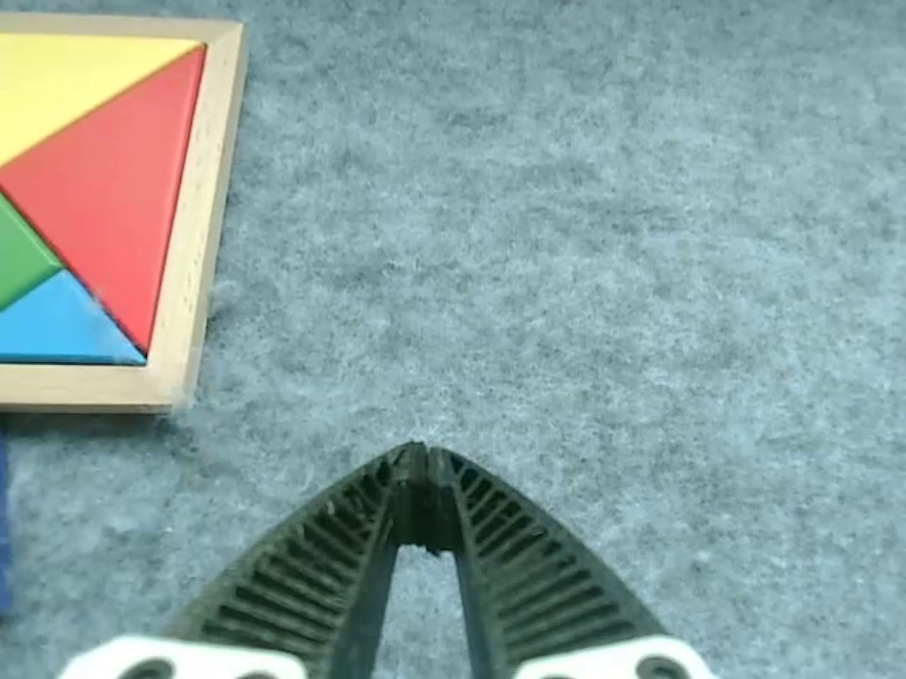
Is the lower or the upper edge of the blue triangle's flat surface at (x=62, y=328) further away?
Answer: upper
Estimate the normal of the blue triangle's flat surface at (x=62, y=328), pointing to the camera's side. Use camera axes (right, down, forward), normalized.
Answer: x=0.05, y=-0.36, z=-0.93
